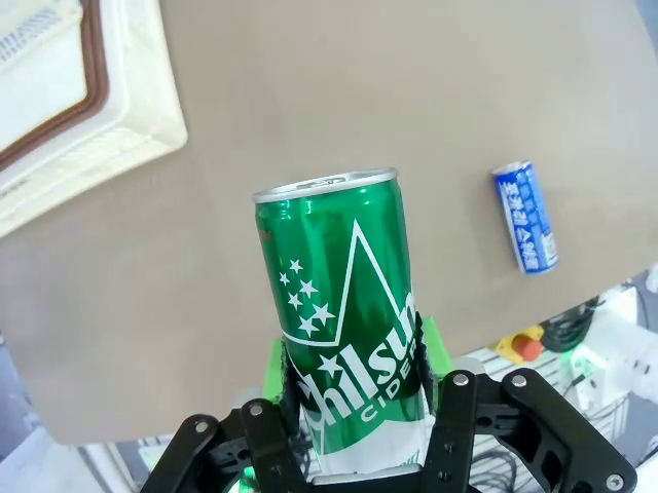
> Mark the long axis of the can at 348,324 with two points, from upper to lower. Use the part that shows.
325,176 and 370,472
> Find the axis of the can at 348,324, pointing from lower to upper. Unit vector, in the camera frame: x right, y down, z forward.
(-0.15, -0.96, -0.22)
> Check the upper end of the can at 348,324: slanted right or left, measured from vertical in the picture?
left
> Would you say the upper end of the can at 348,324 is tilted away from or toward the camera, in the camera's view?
toward the camera
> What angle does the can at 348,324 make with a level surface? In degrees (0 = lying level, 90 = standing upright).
6 deg
